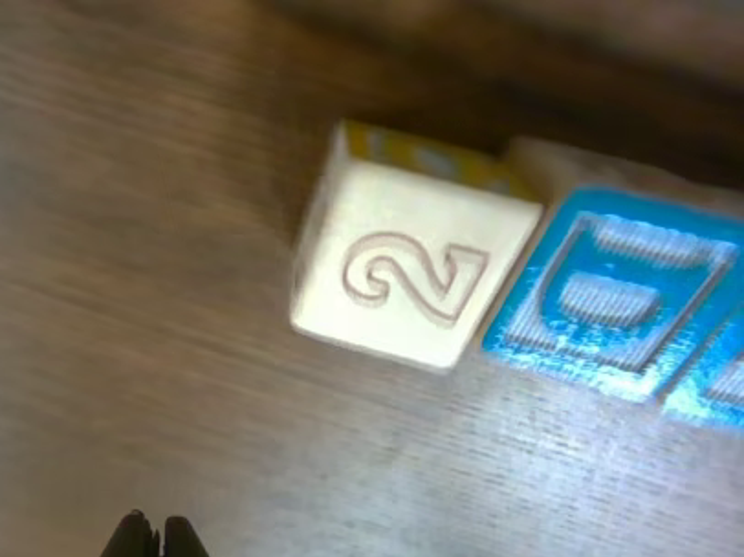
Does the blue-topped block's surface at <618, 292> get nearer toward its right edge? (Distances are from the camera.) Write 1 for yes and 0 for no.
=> 0
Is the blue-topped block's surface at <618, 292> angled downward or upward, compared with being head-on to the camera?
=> down
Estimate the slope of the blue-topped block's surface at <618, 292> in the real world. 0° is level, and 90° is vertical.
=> 0°
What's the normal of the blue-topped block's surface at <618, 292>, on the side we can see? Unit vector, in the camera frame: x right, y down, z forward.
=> x=0.09, y=0.42, z=-0.91
